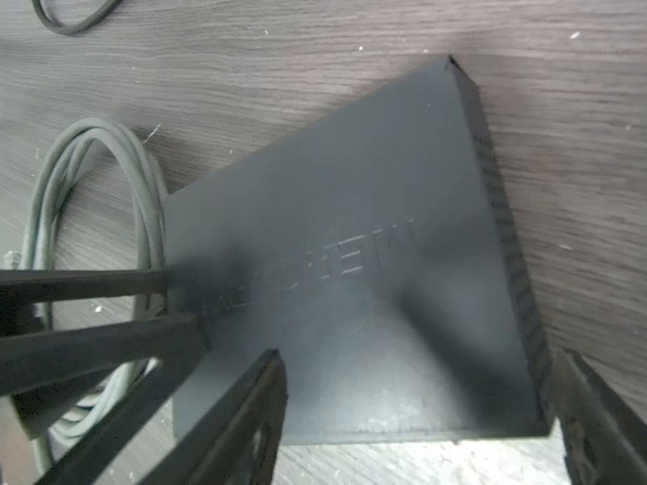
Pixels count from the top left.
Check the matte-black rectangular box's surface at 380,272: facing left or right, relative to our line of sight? left
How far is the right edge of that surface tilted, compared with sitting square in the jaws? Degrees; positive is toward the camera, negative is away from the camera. 29
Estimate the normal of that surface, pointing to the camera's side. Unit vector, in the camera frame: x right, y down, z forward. [-0.68, 0.04, -0.74]
